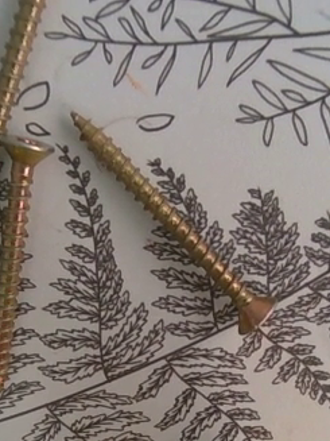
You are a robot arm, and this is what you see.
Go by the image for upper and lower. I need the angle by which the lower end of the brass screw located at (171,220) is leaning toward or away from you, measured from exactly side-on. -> 1° away.
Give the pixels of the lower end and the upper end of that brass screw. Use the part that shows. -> (265,320) and (71,113)
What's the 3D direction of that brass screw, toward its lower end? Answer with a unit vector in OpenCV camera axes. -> x=0.69, y=0.72, z=0.01
